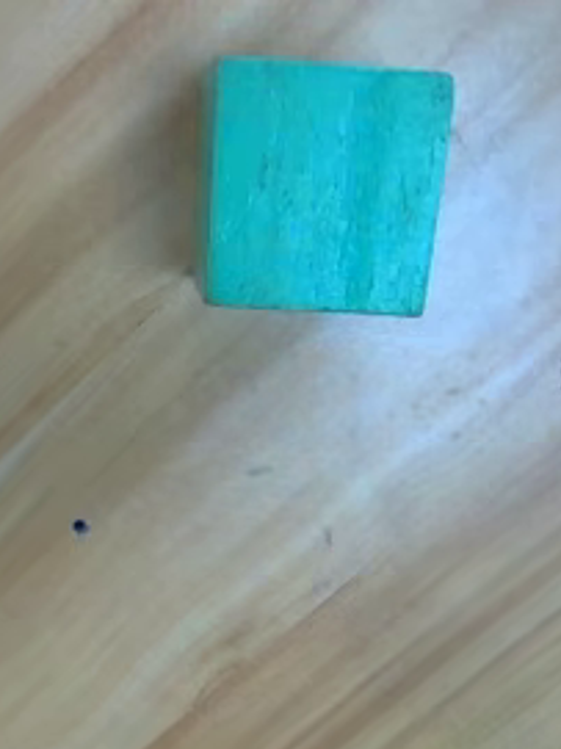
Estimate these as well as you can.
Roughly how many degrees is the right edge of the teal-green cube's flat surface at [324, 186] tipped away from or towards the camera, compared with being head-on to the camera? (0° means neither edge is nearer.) Away by 9°.
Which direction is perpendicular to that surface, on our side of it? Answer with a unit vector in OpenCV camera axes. [0.13, 0.20, -0.97]
